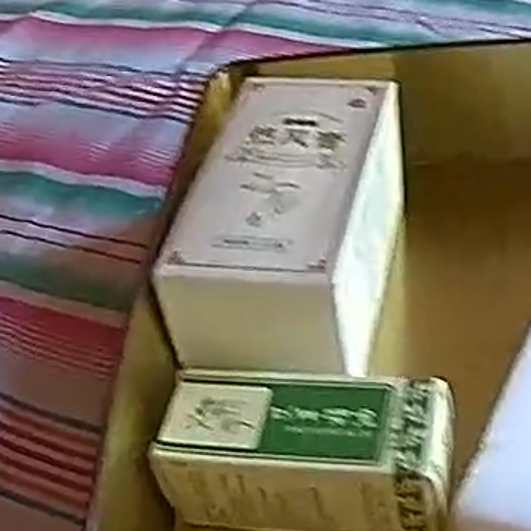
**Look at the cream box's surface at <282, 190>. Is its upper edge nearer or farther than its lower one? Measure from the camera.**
farther

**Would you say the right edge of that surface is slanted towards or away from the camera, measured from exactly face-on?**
towards the camera

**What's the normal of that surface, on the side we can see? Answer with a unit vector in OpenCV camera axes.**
x=-0.14, y=-0.72, z=-0.68

